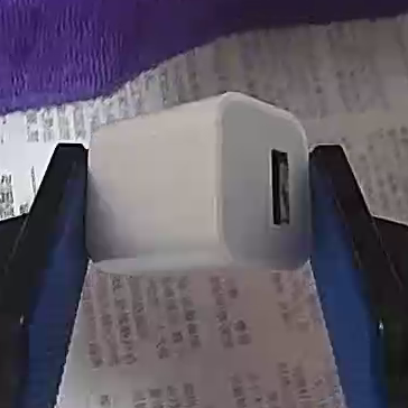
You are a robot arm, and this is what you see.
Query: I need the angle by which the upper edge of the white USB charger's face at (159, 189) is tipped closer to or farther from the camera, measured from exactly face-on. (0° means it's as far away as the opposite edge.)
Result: 6 degrees farther from the camera.
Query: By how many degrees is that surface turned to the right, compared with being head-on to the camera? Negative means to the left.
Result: -37
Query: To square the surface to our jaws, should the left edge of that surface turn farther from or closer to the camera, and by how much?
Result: Turn it 35 degrees closer to the camera.
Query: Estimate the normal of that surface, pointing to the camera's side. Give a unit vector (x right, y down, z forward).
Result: x=-0.55, y=-0.06, z=-0.83
